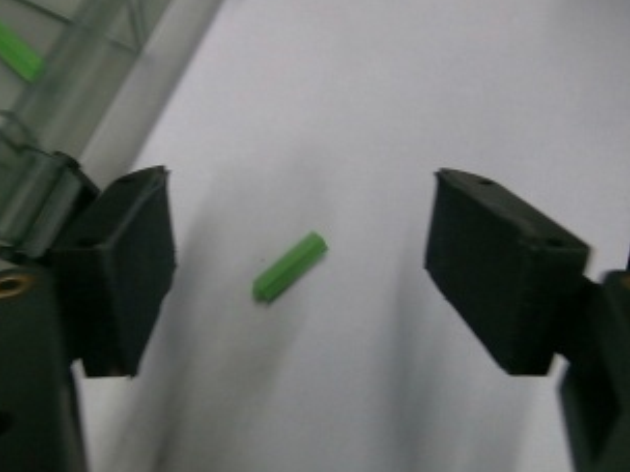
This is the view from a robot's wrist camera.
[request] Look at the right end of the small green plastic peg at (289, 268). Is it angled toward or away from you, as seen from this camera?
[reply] away
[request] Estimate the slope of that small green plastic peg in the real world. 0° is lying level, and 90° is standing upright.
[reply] 1°
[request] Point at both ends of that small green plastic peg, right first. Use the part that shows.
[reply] (323, 238) and (254, 299)
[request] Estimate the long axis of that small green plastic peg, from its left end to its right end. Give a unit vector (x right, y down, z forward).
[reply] x=0.71, y=-0.62, z=0.32
